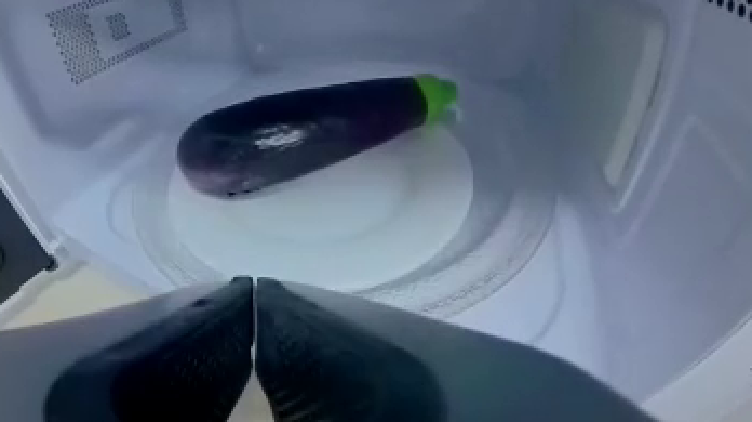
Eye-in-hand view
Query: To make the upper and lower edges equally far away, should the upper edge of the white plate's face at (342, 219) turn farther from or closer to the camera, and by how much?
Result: Turn it closer to the camera by 42 deg.
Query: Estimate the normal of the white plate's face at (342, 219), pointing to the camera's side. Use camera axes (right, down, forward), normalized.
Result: [0.01, -0.68, -0.73]
